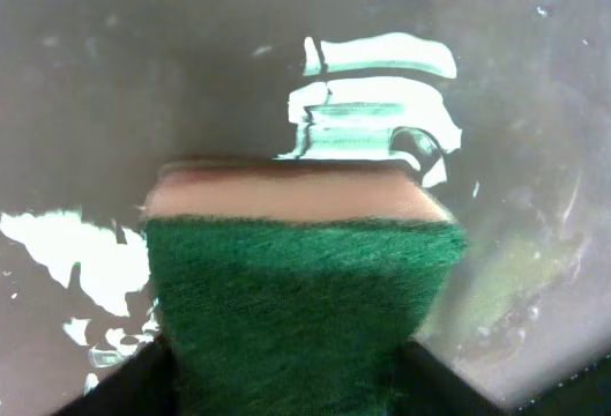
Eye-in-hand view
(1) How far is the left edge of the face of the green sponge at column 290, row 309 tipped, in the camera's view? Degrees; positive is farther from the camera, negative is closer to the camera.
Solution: -5
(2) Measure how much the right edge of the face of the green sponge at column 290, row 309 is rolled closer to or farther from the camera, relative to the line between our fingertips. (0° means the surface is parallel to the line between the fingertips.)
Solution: Farther by 4°
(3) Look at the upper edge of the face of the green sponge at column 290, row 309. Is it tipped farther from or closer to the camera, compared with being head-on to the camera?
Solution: Closer
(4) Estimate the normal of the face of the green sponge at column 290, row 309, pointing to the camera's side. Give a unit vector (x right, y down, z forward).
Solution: (0.11, 0.39, -0.91)
